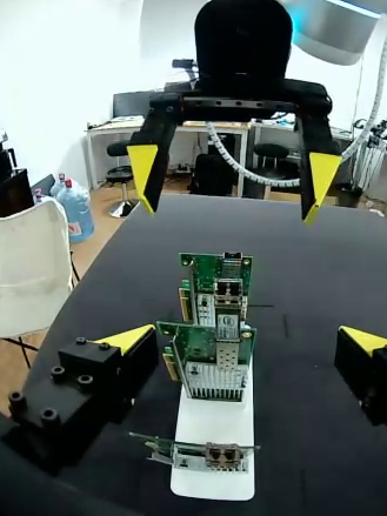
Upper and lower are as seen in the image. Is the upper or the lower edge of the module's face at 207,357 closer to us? The upper edge.
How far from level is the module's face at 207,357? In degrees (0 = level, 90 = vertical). 87 deg.
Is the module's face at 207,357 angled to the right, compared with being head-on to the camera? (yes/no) No.
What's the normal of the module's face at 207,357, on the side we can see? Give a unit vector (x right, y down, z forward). (-0.23, 0.57, -0.79)
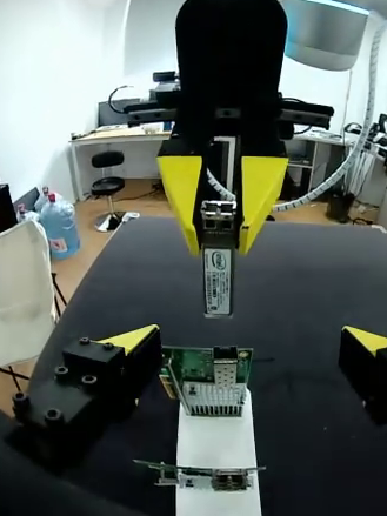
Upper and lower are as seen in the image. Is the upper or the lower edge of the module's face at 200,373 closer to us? The upper edge.
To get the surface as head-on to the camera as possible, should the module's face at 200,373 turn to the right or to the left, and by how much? Turn it 6 deg to the right.
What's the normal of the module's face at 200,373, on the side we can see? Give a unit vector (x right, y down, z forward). (-0.11, 0.51, -0.86)
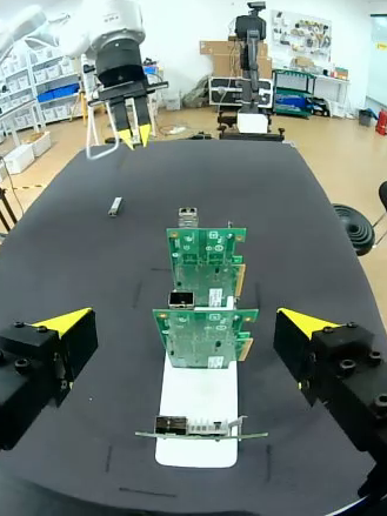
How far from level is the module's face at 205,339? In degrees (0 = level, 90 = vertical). 88 deg.
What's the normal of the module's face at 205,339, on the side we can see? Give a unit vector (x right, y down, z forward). (-0.04, 0.73, -0.68)
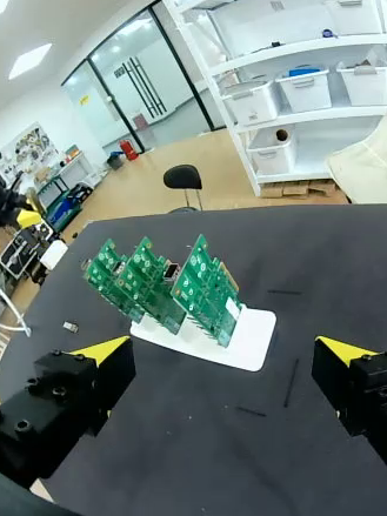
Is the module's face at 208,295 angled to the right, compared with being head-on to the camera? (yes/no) Yes.
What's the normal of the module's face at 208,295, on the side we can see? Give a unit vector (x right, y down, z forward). (0.79, 0.03, -0.62)
